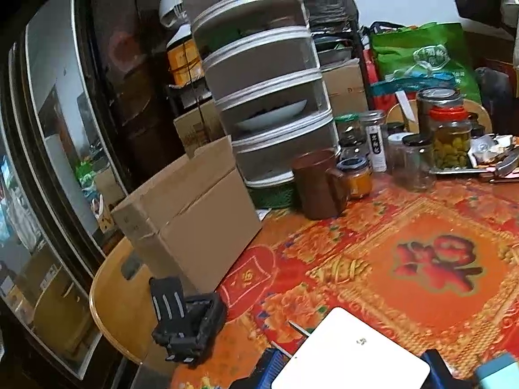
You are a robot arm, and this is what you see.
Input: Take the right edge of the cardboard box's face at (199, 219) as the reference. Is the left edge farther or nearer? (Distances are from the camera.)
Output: nearer
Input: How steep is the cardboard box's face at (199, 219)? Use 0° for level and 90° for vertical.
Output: 89°
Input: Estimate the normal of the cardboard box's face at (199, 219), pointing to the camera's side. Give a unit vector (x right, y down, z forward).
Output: [0.78, -0.11, -0.61]
